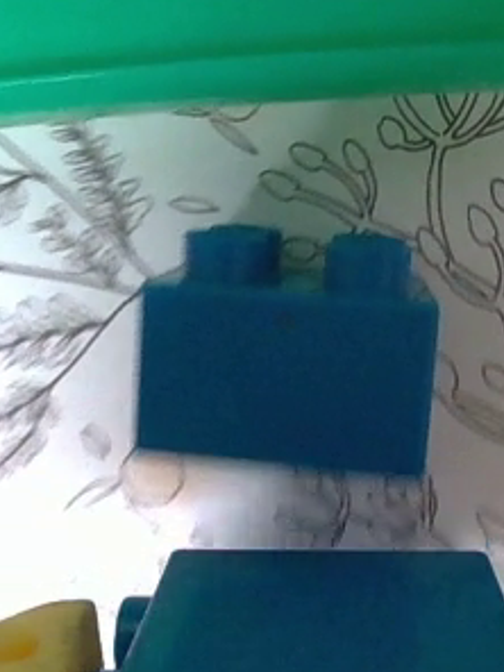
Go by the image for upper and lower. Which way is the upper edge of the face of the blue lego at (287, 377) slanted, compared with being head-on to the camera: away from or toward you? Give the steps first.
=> Normal (right, down, forward): [-0.12, 0.16, -0.98]
Result: toward me
